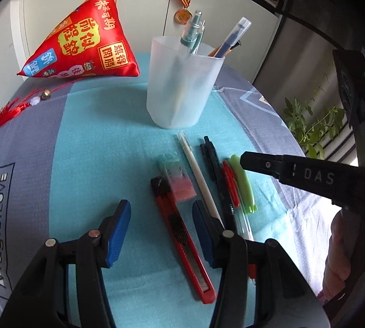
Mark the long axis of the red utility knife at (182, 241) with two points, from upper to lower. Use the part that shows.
(155, 177) and (211, 303)

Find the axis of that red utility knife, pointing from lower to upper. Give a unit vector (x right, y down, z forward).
[-0.42, -0.83, 0.38]

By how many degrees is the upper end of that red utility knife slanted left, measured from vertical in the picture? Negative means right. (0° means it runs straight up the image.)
24

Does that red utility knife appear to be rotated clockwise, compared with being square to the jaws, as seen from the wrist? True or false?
false

